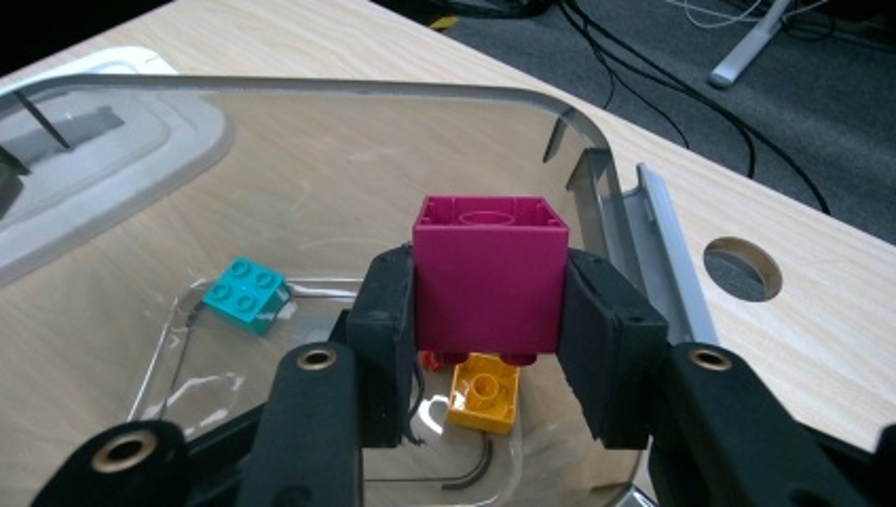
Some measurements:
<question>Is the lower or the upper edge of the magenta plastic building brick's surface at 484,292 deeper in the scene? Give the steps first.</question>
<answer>Normal (right, down, forward): (-0.05, 0.29, -0.95)
Result: Lower.</answer>
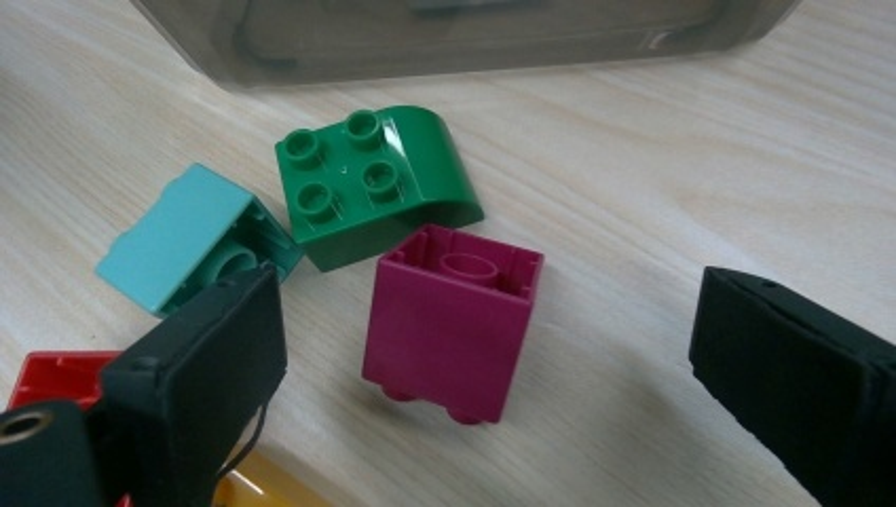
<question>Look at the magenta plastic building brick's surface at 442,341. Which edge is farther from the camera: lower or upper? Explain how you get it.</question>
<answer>Normal (right, down, forward): (-0.21, 0.27, -0.94)
Result: Lower.</answer>
